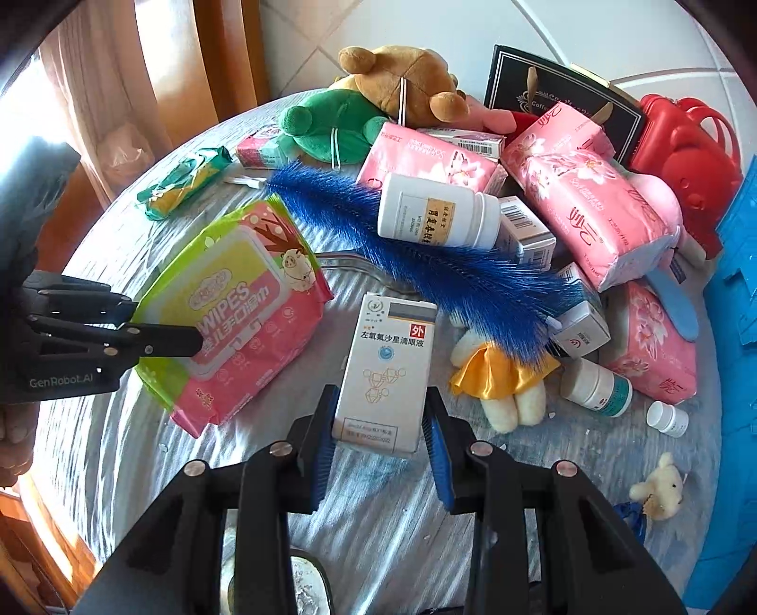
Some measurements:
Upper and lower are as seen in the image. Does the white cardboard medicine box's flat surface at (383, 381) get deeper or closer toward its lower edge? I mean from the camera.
closer
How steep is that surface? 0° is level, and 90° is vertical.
3 deg
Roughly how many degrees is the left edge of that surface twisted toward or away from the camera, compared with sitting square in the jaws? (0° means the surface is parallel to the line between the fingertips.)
1 deg away
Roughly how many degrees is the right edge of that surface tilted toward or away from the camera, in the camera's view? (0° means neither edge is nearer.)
0 deg
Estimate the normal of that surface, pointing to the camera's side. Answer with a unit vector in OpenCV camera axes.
(-0.02, -0.50, -0.87)
